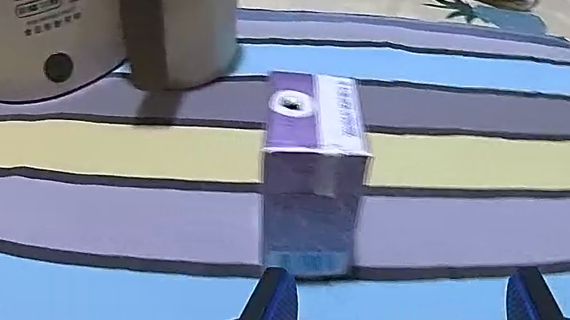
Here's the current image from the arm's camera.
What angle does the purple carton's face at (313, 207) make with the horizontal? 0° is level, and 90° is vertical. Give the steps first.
Normal (right, down, forward): (0.01, 0.63, -0.78)
Up: (0.00, -0.76, -0.65)
Result: 88 deg.
